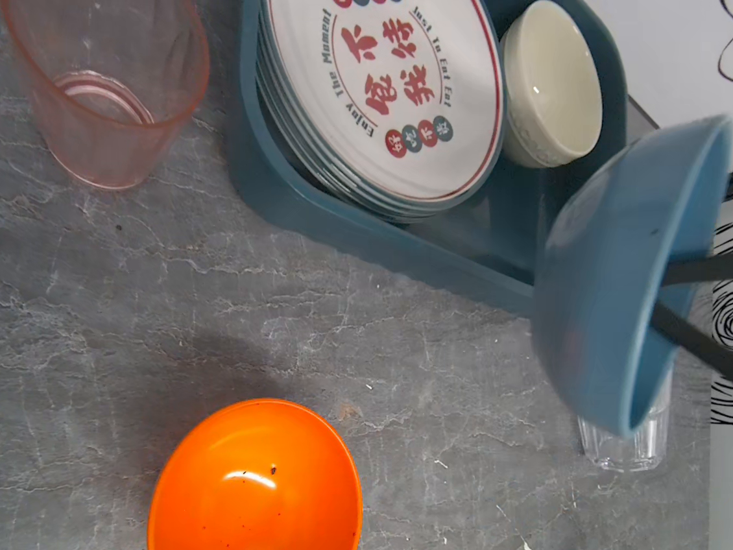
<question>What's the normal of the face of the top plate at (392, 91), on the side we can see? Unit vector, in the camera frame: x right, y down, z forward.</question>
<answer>[0.55, -0.27, -0.79]</answer>
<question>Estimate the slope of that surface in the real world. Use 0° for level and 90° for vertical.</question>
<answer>3 degrees</answer>
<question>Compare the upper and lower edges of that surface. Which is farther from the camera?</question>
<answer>upper</answer>
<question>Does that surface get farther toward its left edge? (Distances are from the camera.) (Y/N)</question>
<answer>N</answer>
